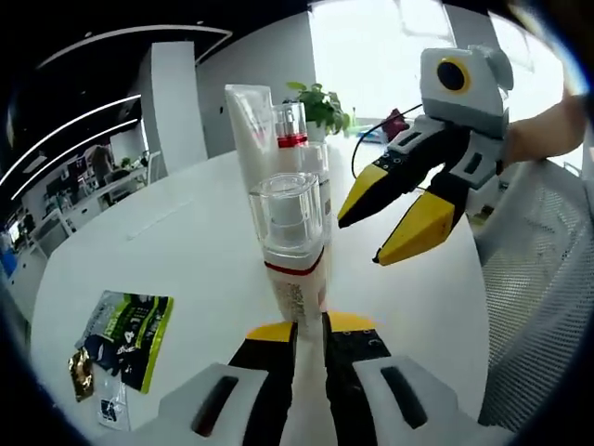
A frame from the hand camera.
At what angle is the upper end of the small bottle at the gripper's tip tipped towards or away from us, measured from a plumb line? away from us by 4 deg
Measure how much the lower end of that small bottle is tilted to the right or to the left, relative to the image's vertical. to the right by 13 deg
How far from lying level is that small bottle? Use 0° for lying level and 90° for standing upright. 85 deg
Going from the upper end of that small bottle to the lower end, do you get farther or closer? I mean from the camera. farther
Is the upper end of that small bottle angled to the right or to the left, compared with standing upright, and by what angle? to the left by 3 deg
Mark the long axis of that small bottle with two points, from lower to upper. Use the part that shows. [311, 330] and [275, 174]
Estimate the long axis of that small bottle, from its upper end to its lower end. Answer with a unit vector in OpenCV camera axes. (0.17, 0.88, 0.45)
